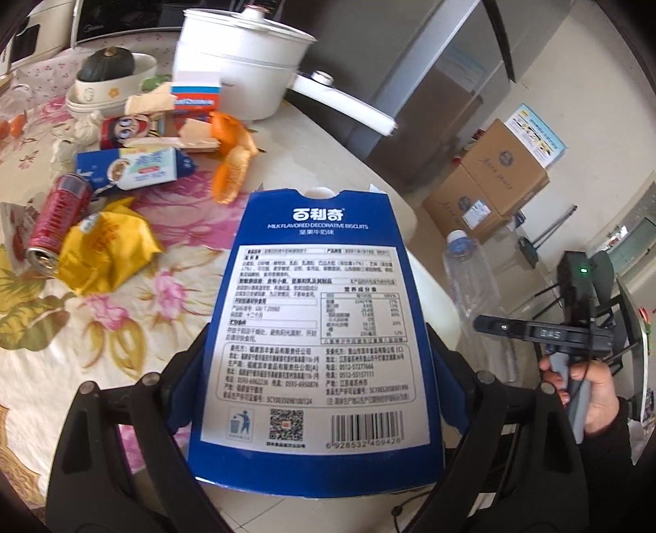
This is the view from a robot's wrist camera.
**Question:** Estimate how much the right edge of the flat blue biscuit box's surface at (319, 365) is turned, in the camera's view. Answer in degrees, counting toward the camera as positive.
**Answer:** -1

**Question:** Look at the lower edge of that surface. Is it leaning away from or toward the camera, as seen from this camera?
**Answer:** toward

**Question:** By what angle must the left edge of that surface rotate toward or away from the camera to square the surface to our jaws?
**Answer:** turn it toward the camera by 1 deg

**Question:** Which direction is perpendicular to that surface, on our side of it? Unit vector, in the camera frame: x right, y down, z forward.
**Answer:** [0.03, -0.63, -0.78]

